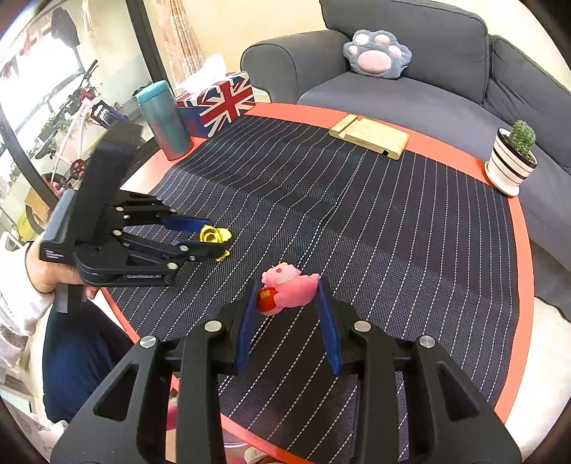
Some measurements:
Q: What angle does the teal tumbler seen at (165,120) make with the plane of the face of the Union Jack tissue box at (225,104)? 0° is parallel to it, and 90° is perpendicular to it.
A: 0°
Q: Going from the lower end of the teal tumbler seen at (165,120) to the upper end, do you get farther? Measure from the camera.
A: no
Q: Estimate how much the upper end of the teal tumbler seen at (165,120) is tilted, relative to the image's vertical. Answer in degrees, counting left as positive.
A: 25
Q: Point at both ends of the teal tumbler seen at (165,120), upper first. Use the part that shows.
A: (149,85) and (182,156)
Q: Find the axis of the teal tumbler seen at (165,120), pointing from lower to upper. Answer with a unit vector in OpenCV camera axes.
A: (-0.12, -0.56, -0.82)
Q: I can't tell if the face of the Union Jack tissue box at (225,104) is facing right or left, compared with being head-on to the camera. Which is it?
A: right
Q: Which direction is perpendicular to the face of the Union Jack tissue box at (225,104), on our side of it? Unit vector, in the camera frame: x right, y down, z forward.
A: (0.83, 0.39, -0.39)
